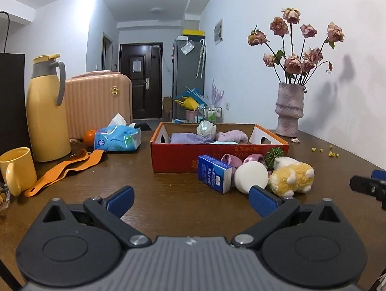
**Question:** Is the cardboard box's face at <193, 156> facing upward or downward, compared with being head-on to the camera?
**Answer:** down

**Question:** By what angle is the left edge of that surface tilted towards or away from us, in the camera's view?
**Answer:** 4 deg towards

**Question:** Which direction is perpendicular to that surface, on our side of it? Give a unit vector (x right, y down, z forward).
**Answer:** (0.06, 0.39, -0.92)

